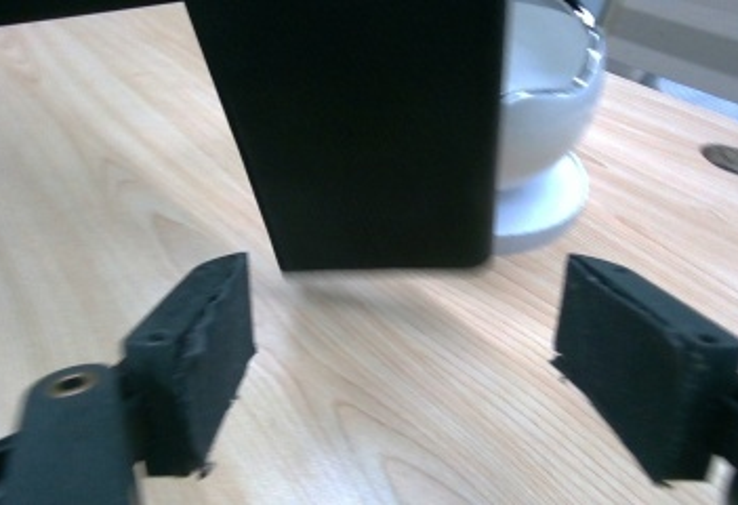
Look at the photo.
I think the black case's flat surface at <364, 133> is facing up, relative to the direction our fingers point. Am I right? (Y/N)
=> N
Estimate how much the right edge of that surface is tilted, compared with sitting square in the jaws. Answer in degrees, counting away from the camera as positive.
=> -4
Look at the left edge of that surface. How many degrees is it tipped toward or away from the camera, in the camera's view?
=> away from the camera by 5°
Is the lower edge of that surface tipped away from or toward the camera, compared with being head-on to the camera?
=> away from the camera
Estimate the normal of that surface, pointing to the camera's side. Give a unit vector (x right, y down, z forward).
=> x=-0.07, y=0.64, z=-0.76
